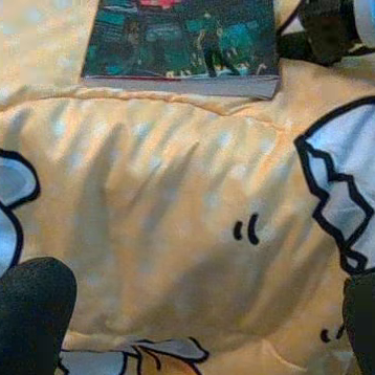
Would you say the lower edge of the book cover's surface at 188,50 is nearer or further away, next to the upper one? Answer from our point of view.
nearer
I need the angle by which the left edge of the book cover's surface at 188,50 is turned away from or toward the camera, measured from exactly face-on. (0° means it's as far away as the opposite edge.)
4° away
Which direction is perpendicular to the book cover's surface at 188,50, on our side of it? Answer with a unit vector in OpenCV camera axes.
x=-0.04, y=-0.58, z=-0.81
